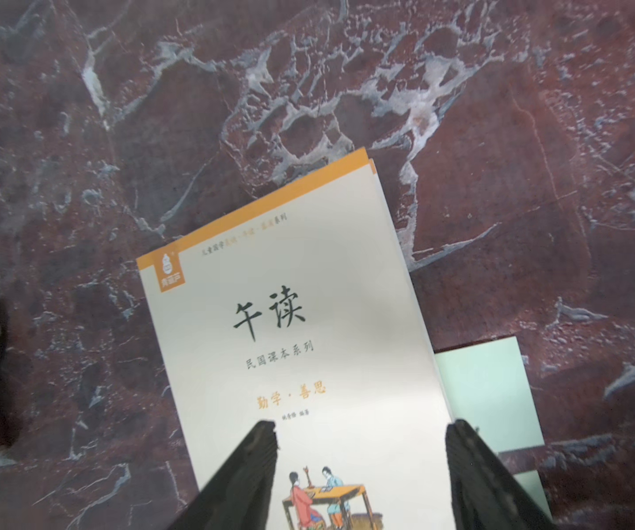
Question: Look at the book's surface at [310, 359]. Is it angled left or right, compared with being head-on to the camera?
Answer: left

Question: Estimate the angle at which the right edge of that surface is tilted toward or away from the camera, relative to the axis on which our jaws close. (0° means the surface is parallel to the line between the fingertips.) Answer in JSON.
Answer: {"direction": "toward", "degrees": 12}

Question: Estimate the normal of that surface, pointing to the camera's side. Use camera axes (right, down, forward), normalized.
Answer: (-0.34, 0.03, -0.94)

